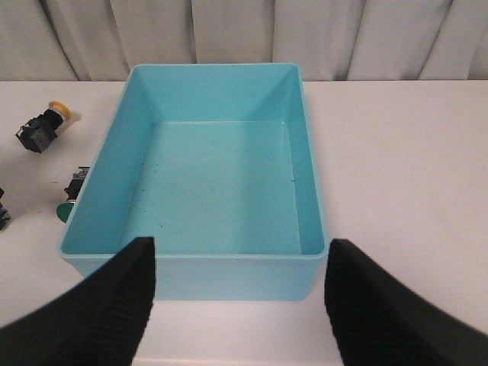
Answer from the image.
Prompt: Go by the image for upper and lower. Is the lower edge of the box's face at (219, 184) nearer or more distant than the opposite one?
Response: Nearer

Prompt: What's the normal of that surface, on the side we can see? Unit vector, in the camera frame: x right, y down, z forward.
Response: (-0.01, -0.66, -0.75)

